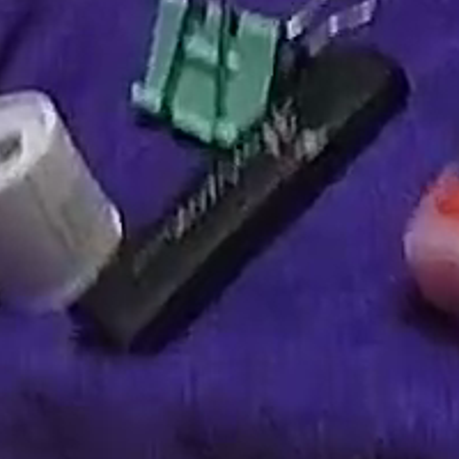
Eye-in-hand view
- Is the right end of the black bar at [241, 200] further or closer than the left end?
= further
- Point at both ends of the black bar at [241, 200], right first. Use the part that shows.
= [393, 56] and [96, 348]
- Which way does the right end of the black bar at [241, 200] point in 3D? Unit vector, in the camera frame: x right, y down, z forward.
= [0.68, -0.67, 0.30]
